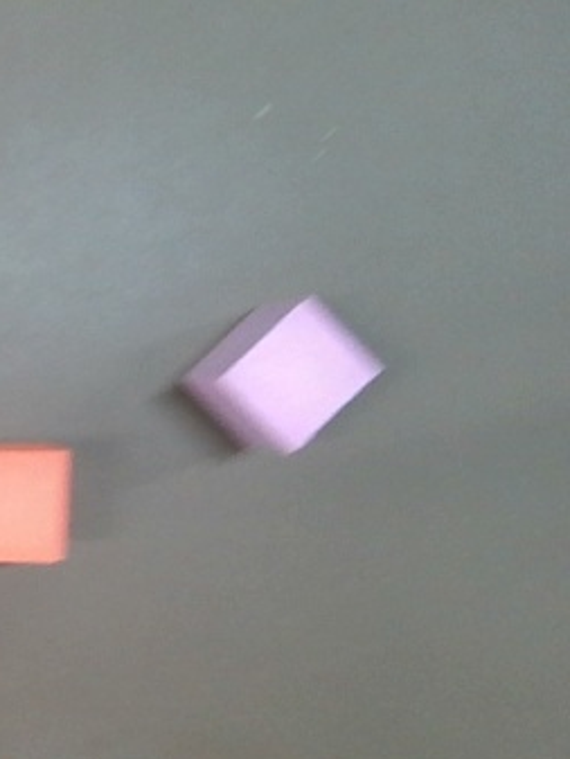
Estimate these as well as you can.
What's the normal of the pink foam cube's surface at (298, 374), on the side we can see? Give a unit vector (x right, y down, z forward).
(0.39, 0.01, -0.92)
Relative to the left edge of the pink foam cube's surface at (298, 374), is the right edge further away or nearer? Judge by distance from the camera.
Further away
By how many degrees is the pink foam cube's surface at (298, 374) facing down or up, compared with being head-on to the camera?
0 degrees
